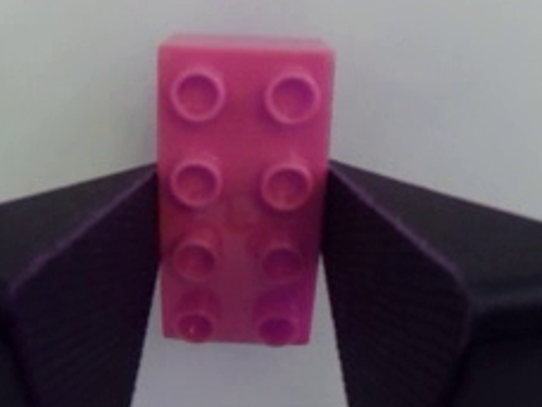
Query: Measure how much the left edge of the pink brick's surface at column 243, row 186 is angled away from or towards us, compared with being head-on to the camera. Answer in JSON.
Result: {"direction": "none", "degrees": 0}
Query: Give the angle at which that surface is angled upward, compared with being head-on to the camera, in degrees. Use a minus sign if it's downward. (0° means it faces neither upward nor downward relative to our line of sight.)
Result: -20
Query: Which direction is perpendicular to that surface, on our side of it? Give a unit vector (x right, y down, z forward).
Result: (0.04, 0.38, -0.92)
